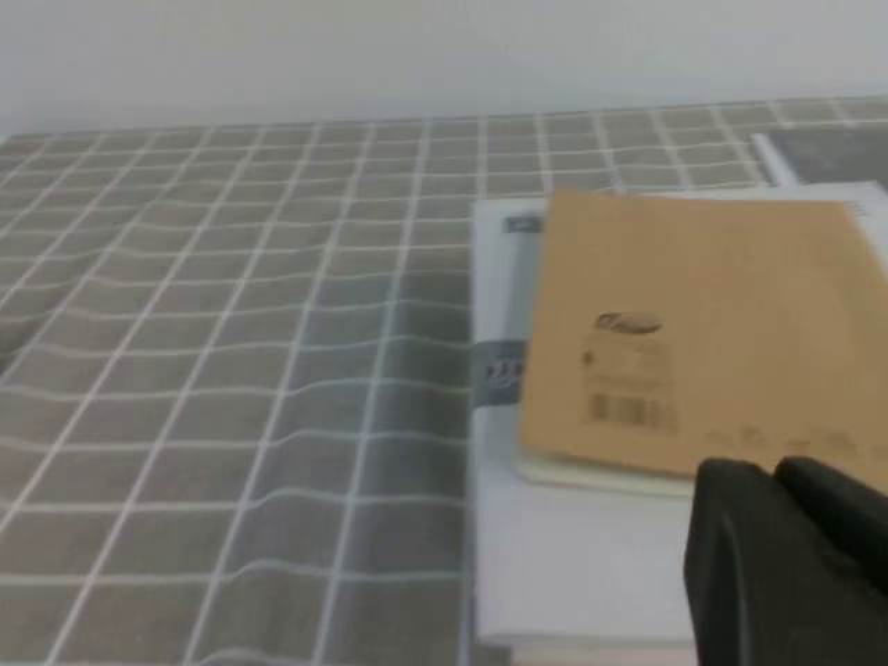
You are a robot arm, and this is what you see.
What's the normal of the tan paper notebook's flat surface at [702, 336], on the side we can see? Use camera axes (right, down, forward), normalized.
x=-0.02, y=-0.84, z=-0.54
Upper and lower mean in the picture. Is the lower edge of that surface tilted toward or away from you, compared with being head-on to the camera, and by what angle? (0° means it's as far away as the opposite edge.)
toward me by 58 deg
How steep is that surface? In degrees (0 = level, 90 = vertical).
3 deg
